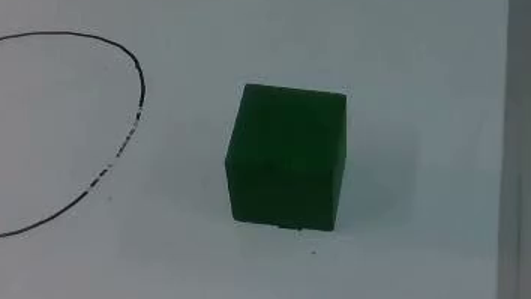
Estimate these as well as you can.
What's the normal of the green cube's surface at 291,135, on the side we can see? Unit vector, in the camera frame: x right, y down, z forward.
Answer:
(-0.06, -0.59, -0.80)
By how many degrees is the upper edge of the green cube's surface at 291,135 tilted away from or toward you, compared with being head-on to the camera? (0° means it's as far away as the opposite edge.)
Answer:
37 degrees away
